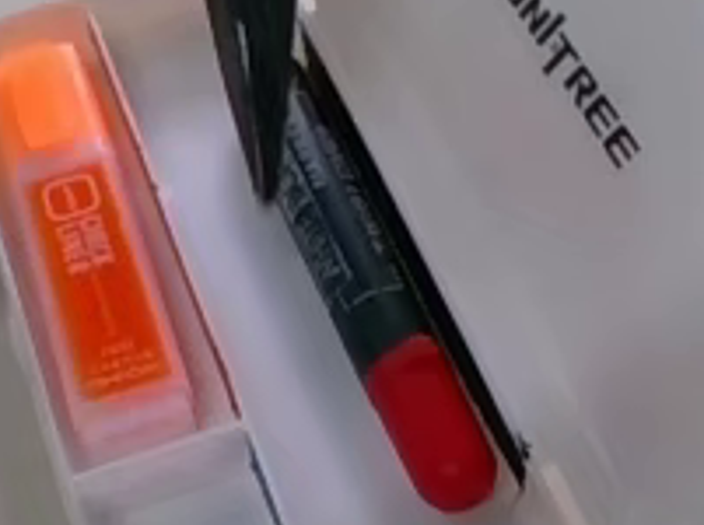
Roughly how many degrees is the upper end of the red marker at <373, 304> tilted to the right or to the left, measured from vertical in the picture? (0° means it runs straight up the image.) left by 25 degrees
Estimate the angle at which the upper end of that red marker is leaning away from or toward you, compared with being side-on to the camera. away by 33 degrees
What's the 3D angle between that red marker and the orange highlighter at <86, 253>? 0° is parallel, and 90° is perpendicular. 4 degrees
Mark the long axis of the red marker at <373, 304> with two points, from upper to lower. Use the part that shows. <275, 94> and <468, 510>
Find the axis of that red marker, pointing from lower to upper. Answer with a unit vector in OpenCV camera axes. [-0.35, -0.75, 0.55]
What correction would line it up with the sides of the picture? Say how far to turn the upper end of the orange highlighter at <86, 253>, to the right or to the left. turn it right by 14 degrees
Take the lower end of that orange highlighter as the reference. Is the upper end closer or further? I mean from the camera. further
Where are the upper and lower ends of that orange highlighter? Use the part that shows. <32, 41> and <137, 454>
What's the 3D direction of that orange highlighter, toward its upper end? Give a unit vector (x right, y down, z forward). [-0.29, -0.77, 0.57]
